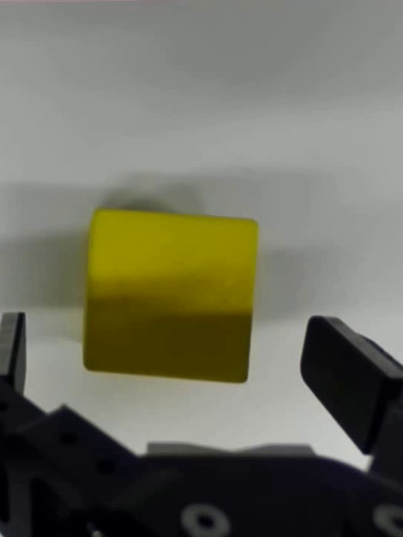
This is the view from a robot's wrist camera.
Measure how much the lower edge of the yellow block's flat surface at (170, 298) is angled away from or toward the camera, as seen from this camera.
away by 6 degrees
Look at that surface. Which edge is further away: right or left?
right
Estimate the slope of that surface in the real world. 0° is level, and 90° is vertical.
2 degrees
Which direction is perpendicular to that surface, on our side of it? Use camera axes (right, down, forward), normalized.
x=0.26, y=0.04, z=-0.97
